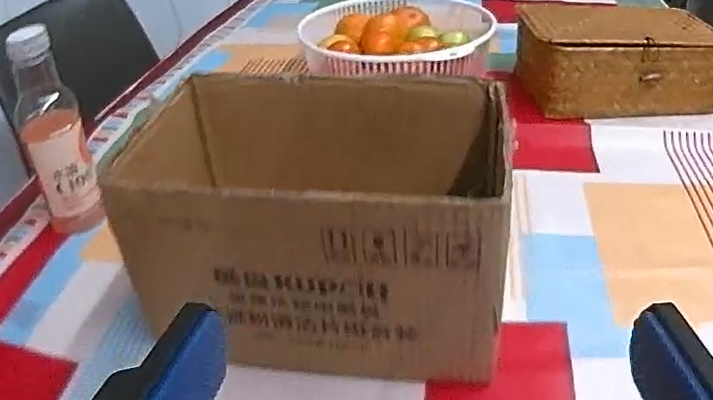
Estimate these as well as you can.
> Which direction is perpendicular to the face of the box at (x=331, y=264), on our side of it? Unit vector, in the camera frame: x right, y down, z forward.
x=-0.19, y=0.60, z=-0.78
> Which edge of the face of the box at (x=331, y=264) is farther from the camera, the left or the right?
left
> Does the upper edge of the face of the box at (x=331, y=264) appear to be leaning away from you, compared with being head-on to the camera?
no
